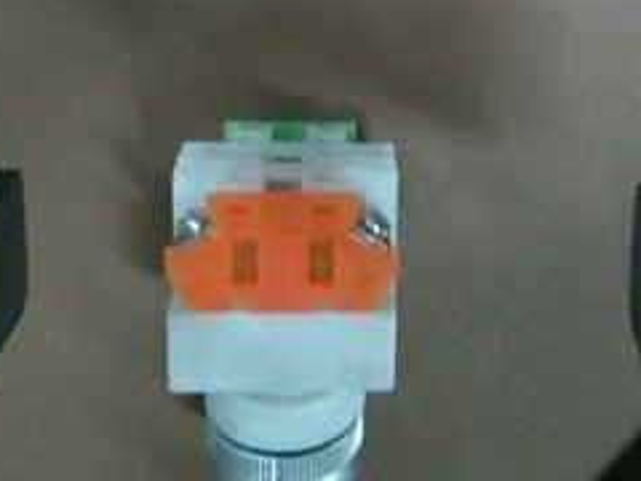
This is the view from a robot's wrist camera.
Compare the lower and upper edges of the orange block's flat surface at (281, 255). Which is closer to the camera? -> Upper.
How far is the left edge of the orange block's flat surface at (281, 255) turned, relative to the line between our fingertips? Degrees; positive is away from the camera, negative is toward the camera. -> -3
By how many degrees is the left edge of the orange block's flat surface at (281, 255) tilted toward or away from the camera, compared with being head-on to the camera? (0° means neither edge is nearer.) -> Away by 3 deg.
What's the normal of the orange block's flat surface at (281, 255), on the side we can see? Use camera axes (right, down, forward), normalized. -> x=-0.02, y=0.36, z=-0.93
